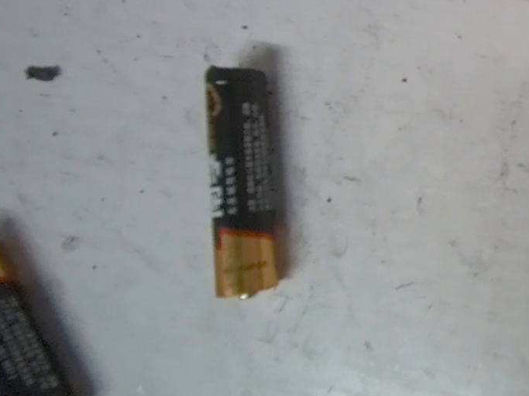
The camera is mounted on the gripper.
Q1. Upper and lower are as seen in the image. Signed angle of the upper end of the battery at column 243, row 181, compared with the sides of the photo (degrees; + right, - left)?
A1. -2

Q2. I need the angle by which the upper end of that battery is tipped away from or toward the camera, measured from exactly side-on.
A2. 0°

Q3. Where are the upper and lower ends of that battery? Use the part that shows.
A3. column 238, row 67 and column 247, row 297

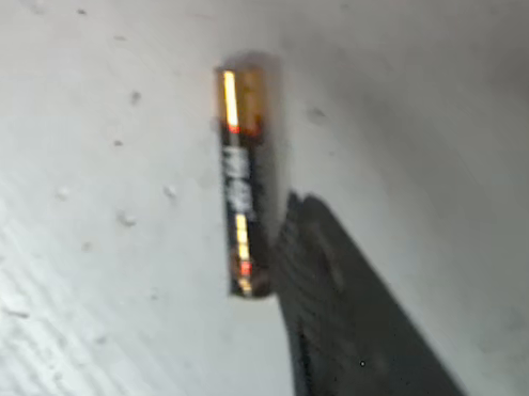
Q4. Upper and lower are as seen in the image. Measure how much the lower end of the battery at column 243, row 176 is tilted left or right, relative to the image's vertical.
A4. 2° right

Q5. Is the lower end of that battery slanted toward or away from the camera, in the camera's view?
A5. away from the camera

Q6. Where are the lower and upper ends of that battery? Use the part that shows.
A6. column 247, row 298 and column 240, row 66

